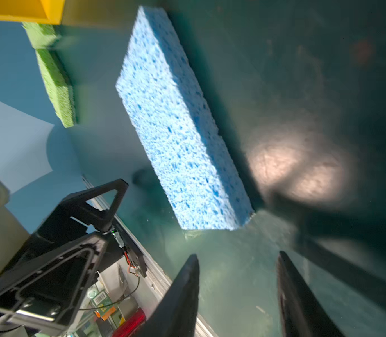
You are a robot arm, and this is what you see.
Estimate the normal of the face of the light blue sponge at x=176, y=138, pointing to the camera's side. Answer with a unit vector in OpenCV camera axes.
(-0.77, 0.37, -0.52)
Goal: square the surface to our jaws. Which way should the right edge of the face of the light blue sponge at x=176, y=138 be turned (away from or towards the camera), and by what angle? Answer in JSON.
{"turn": "away", "degrees": 40}
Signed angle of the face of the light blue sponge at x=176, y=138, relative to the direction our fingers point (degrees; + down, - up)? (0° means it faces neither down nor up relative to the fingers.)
-1
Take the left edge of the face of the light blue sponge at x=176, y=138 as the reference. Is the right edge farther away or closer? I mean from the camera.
Closer.
